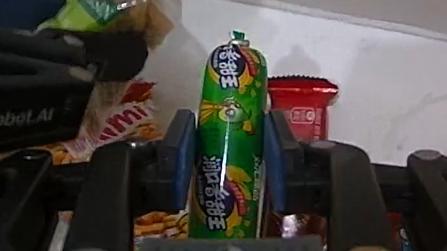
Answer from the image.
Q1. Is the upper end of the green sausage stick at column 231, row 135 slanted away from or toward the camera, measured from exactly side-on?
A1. Away from the camera

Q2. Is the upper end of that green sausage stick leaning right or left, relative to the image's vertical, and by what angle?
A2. 3 deg right

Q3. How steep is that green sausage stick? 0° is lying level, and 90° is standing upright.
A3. 1 deg

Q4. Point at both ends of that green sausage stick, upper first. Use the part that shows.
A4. column 236, row 30 and column 225, row 240

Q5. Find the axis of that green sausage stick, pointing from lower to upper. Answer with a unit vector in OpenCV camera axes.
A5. (0.06, -0.97, 0.25)

